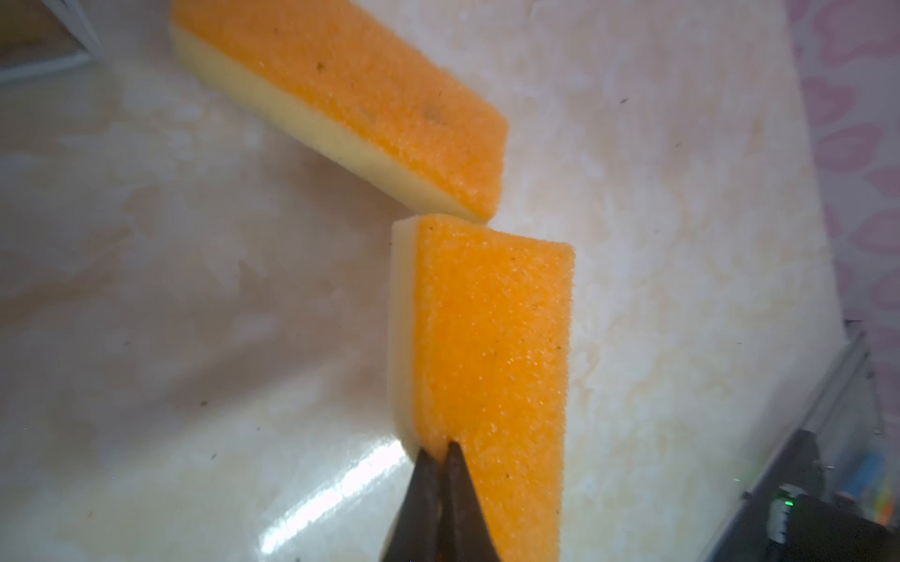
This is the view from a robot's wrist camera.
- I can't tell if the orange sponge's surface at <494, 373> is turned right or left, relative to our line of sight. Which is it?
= Right
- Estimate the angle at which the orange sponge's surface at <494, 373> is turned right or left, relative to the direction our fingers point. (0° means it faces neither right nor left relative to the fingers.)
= Right by 35 degrees
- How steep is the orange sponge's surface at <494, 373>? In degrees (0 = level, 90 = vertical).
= 9 degrees
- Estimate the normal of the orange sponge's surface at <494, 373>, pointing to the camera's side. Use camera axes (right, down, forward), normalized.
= x=0.58, y=0.00, z=-0.82
